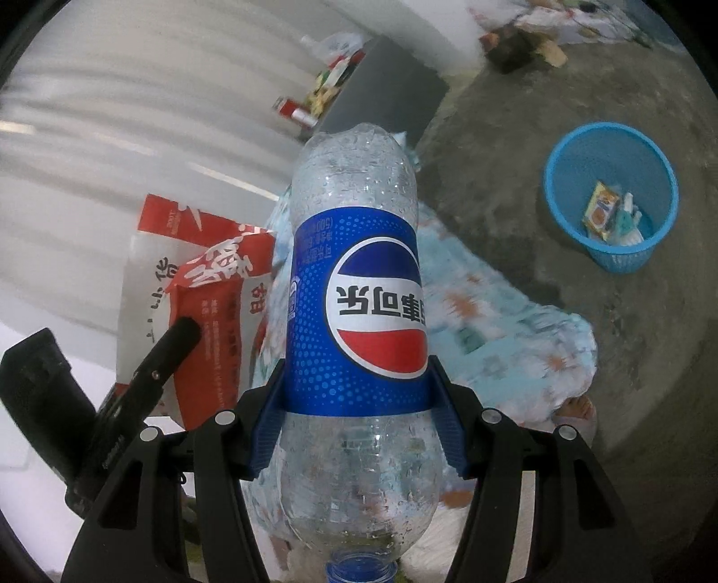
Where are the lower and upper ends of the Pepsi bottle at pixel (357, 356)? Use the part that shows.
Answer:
(360, 582) and (355, 124)
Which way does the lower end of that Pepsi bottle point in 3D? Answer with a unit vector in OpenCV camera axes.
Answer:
(0.01, 0.94, -0.34)
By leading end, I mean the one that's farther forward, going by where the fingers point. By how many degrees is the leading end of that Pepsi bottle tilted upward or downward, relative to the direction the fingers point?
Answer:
56 deg up
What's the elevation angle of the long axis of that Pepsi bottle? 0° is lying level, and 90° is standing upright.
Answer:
3 deg
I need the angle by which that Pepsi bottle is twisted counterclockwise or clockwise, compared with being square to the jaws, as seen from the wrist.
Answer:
1 deg CCW
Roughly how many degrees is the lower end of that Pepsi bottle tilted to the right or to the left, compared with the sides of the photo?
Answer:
1 deg right
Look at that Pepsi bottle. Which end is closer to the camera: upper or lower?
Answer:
lower
